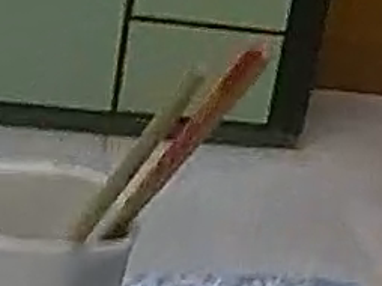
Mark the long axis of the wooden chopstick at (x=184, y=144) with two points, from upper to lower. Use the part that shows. (x=264, y=47) and (x=102, y=239)
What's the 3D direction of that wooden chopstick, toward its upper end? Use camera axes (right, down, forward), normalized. [0.58, -0.69, -0.44]
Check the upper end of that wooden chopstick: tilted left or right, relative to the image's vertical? right
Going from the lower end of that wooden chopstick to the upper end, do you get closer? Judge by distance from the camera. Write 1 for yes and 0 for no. 1
